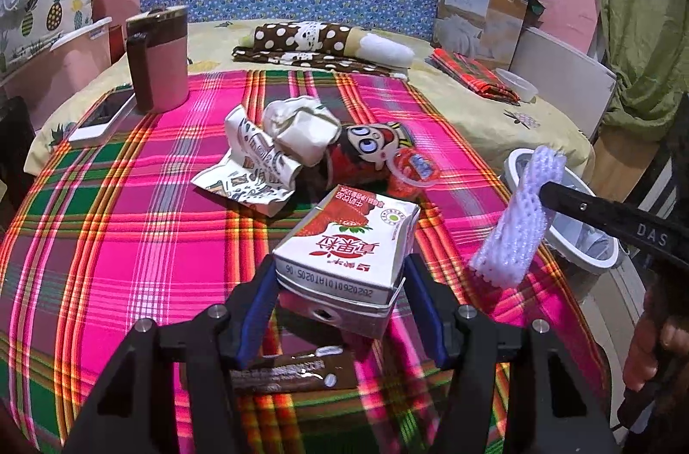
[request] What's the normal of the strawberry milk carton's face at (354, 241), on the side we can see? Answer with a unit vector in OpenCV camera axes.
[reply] x=0.11, y=-0.79, z=-0.60
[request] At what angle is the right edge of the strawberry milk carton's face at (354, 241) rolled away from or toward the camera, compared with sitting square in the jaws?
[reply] 5 degrees away
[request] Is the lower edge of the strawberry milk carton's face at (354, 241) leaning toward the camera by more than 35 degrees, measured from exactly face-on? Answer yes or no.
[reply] yes
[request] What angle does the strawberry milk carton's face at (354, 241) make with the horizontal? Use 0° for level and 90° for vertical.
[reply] 15 degrees
